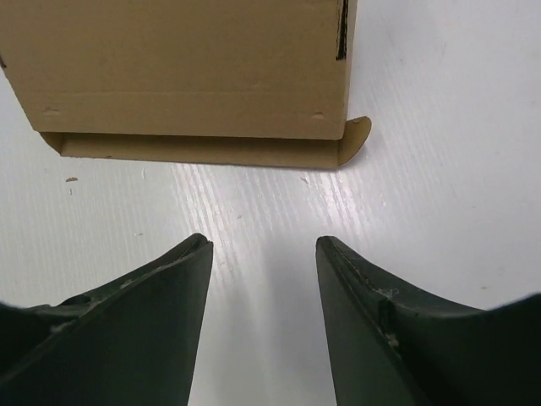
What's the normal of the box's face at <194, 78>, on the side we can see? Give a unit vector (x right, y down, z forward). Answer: x=-0.19, y=0.58, z=-0.80
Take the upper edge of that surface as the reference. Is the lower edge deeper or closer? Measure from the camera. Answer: deeper
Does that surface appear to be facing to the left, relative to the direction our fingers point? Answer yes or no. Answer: yes
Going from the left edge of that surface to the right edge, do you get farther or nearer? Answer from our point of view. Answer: nearer
